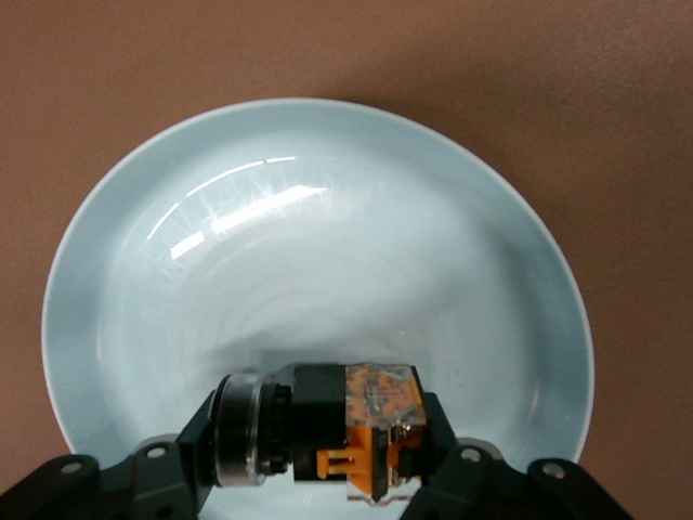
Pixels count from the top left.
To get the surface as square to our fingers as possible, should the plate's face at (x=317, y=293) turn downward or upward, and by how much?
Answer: Turn it up by 8 deg
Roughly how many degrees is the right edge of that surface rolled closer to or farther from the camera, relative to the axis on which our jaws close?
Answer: Closer by 7 deg
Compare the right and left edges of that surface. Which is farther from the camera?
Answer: Left
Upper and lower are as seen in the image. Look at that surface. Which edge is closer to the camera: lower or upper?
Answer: Upper
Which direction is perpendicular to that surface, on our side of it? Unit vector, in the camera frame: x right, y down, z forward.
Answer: (-0.13, 0.22, -0.97)
